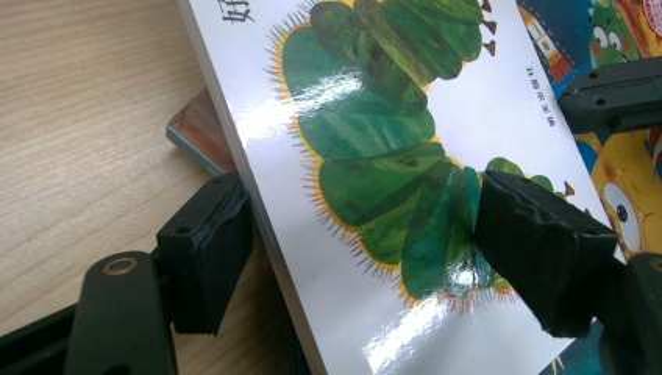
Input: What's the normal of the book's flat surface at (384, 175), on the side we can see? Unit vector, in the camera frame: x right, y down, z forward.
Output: x=0.36, y=-0.18, z=-0.91
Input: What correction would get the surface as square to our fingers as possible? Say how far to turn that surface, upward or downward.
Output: Turn it downward by 29°.
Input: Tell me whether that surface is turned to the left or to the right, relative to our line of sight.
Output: To the right.
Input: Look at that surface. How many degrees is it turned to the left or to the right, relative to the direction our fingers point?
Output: To the right by 24°.
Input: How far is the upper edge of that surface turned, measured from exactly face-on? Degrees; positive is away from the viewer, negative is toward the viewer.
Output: 14
